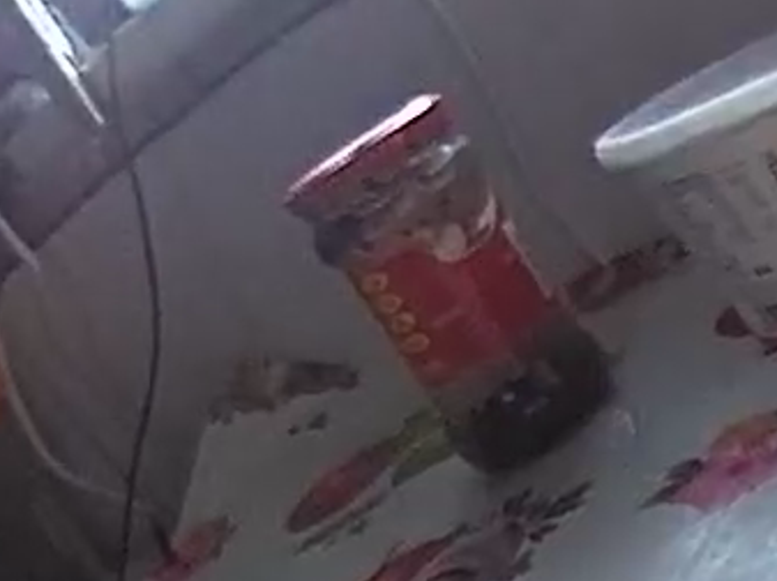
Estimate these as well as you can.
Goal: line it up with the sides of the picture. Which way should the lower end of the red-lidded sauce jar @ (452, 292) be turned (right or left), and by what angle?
turn it left by 32 deg

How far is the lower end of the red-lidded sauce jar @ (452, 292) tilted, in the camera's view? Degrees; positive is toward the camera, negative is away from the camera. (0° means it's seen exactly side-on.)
-11

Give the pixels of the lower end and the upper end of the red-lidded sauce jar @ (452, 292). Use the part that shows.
(552, 447) and (355, 137)

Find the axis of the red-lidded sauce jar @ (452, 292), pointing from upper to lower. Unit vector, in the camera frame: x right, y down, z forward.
[0.55, 0.82, 0.16]

